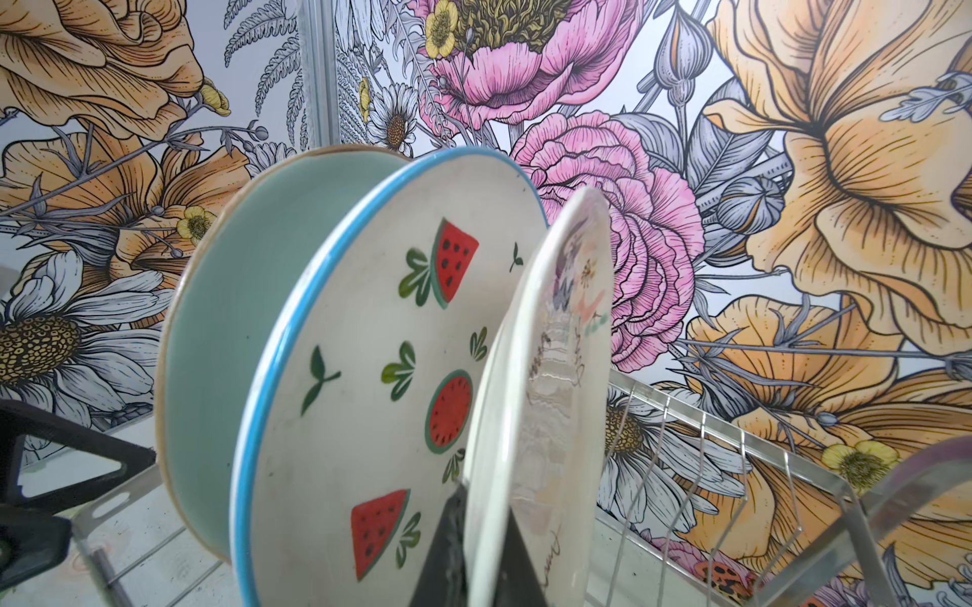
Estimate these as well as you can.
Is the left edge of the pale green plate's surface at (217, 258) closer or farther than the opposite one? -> closer
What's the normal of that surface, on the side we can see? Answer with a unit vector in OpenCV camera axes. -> (0.79, 0.09, -0.60)
